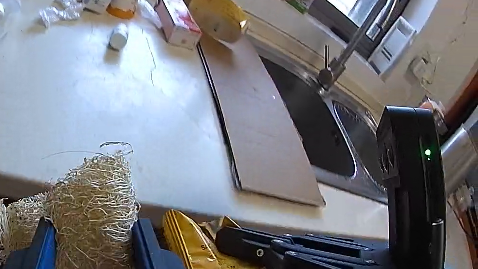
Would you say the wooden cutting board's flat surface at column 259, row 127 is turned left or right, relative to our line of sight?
Right.
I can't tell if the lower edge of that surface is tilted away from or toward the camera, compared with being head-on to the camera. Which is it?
Toward.
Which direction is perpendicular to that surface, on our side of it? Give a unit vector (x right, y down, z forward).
x=0.56, y=-0.63, z=-0.53
